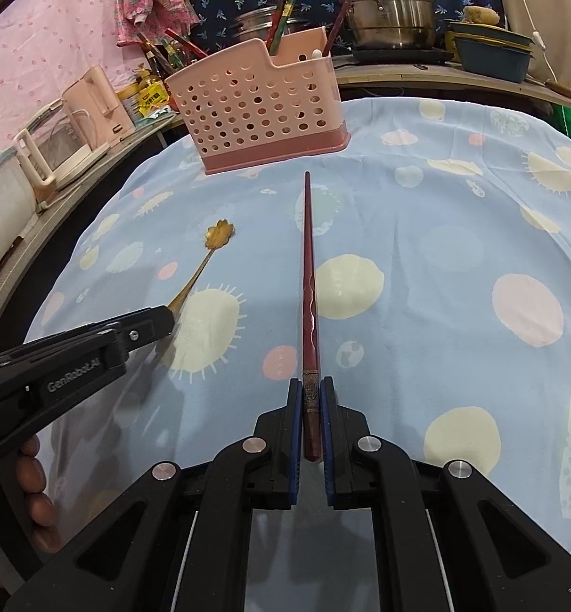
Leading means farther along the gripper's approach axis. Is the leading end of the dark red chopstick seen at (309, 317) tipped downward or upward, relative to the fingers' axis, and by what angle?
37° upward.
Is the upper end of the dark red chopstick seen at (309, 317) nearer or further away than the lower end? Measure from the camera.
Further away.
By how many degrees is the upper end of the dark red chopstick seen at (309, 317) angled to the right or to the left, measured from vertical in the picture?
1° to the left.
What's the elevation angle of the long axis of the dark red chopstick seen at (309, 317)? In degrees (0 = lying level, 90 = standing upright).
3°.
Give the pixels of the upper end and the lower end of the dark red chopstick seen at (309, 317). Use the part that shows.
(307, 172) and (312, 461)
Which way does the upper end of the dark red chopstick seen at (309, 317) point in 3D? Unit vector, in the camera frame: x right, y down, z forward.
[0.04, -0.77, 0.64]
